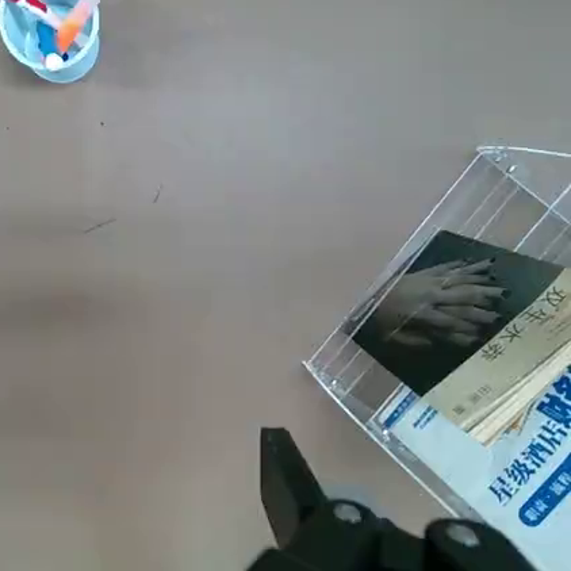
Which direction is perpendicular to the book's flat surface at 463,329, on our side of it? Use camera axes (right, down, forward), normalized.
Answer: (-0.63, -0.62, -0.46)
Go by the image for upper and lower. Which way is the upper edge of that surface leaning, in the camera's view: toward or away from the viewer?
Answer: Away from the viewer.
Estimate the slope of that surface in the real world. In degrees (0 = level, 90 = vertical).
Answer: 83 deg.
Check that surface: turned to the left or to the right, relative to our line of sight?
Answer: To the left.
